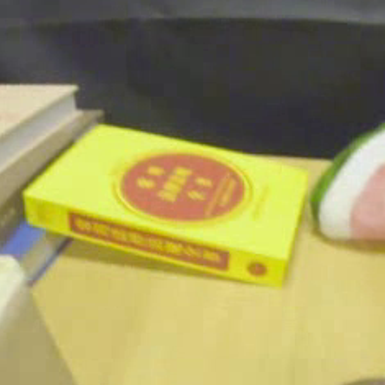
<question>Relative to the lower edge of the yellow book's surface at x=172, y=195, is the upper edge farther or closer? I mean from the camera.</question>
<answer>farther</answer>
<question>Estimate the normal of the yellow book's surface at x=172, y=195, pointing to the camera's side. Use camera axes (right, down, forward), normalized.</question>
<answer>x=0.06, y=-0.81, z=-0.59</answer>
